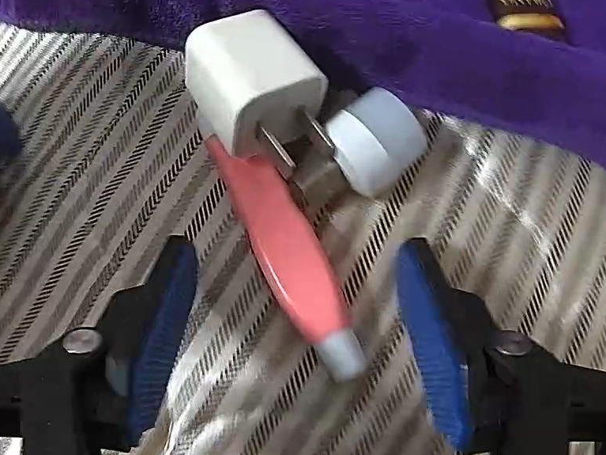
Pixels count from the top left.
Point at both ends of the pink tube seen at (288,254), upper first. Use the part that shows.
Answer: (226,130) and (353,376)
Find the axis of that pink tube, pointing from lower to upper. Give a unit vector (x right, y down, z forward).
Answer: x=-0.46, y=-0.86, z=0.23
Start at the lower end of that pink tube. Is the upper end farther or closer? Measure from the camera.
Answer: farther
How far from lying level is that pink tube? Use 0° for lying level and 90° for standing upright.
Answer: 4°
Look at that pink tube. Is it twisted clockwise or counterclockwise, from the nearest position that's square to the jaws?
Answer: counterclockwise
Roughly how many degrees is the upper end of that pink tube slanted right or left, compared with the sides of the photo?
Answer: 27° left
